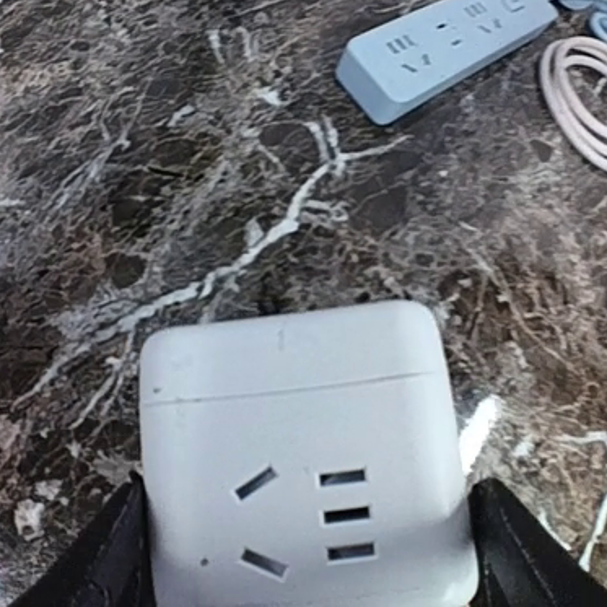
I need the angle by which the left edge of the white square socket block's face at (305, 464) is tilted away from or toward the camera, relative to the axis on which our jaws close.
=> Away by 2 degrees
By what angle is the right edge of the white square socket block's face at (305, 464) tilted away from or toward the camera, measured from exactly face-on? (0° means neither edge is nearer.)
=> Toward by 4 degrees
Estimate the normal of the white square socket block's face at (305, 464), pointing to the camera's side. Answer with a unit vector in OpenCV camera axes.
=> [-0.07, -0.28, -0.96]
